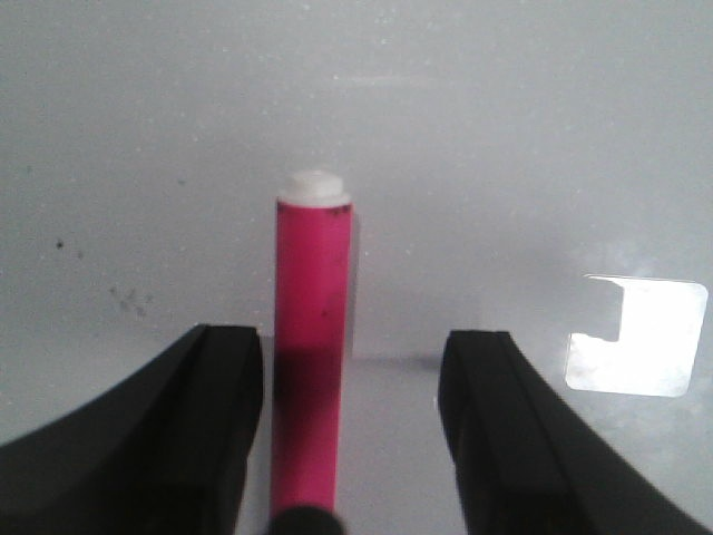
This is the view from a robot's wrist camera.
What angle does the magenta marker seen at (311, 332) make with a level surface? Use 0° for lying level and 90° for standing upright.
2°
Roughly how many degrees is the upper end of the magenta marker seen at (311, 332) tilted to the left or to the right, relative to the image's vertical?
to the right by 3°
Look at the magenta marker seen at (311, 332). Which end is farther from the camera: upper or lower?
the lower end
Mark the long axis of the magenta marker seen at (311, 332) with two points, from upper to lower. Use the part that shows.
(318, 171) and (302, 514)
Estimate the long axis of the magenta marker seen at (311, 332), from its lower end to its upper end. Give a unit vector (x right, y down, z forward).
[0.07, -0.95, -0.32]
